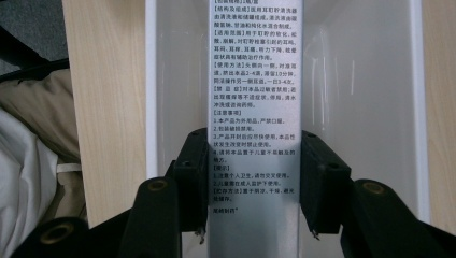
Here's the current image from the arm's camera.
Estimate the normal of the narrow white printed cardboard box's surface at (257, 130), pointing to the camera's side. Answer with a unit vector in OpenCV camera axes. (0.03, -0.01, -1.00)
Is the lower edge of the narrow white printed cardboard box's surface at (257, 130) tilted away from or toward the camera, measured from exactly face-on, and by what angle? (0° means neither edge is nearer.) 0°.
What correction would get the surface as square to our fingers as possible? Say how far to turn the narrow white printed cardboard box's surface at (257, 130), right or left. Turn it 1° left.
